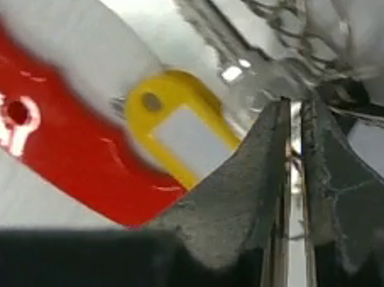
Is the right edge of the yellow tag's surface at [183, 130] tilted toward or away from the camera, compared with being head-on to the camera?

toward the camera

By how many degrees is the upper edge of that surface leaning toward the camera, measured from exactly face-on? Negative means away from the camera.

28

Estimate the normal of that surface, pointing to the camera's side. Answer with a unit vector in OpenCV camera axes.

x=-0.27, y=0.46, z=-0.84

